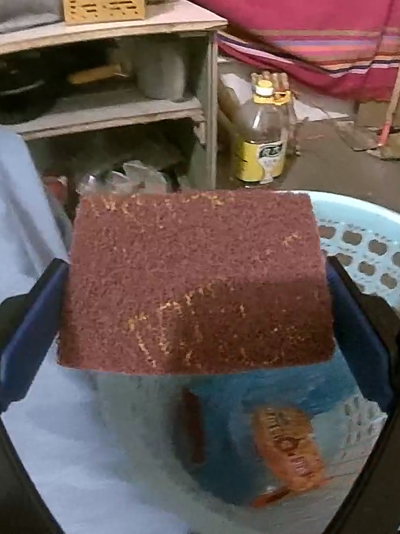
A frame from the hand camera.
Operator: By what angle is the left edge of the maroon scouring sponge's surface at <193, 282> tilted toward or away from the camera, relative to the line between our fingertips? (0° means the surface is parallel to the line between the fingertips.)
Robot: 4 deg away from the camera.
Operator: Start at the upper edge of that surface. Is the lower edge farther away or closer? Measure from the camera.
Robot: Closer.
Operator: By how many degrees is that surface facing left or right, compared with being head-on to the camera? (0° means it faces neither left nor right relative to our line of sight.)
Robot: 3 deg left.
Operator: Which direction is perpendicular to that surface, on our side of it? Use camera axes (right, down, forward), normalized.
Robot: x=-0.03, y=-0.33, z=-0.94
